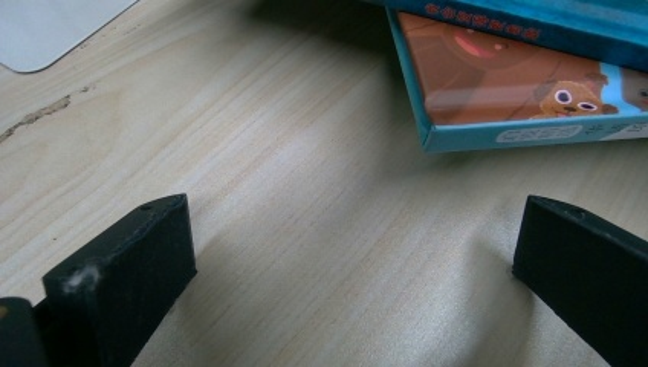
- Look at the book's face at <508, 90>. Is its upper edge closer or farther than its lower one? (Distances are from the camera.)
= farther
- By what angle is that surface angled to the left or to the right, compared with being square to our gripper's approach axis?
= 0 degrees
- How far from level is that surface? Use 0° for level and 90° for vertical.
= 0 degrees
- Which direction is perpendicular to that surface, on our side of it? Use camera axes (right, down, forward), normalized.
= x=0.00, y=-0.45, z=-0.89
